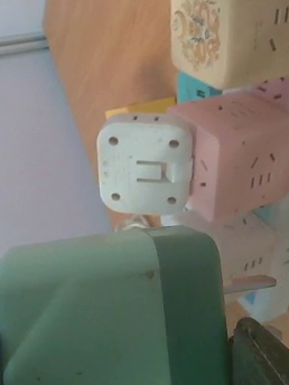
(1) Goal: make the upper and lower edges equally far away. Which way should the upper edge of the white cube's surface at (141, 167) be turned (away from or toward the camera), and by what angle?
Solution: turn it 30° away from the camera
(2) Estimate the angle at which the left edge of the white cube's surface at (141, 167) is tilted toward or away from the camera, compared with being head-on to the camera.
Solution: 8° away from the camera
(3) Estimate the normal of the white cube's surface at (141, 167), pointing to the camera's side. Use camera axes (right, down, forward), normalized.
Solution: x=-0.11, y=0.54, z=-0.83
